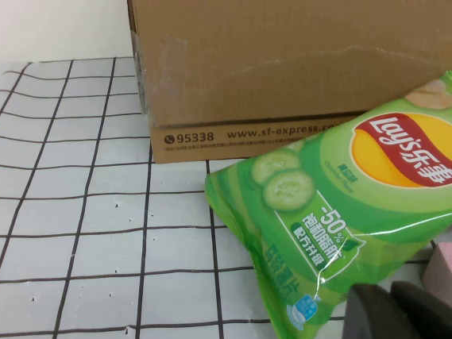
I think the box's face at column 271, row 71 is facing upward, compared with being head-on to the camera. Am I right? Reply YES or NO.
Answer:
NO
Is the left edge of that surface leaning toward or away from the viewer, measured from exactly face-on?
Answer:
Toward the viewer.
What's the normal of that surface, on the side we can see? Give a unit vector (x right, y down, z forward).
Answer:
[0.12, 0.67, -0.73]
